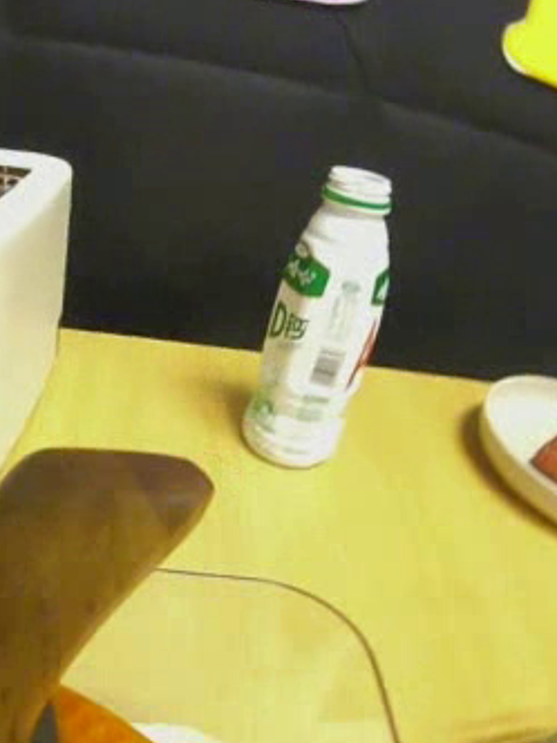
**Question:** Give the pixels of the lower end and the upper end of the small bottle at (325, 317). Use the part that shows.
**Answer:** (282, 465) and (356, 168)

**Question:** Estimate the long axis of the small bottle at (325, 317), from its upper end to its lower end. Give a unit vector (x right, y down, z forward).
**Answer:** (-0.22, 0.91, 0.36)

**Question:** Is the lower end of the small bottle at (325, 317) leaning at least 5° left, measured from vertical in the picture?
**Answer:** yes

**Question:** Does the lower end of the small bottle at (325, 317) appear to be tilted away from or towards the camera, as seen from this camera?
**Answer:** away from the camera

